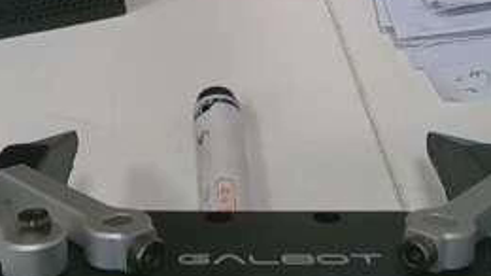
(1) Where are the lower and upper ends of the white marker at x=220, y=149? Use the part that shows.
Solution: x=225, y=213 and x=215, y=87
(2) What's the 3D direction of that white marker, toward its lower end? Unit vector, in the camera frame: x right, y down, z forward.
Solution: [0.08, 0.75, -0.66]
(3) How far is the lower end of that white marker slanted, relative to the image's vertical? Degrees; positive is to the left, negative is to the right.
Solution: -4
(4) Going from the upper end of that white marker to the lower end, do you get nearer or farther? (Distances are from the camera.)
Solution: Nearer.
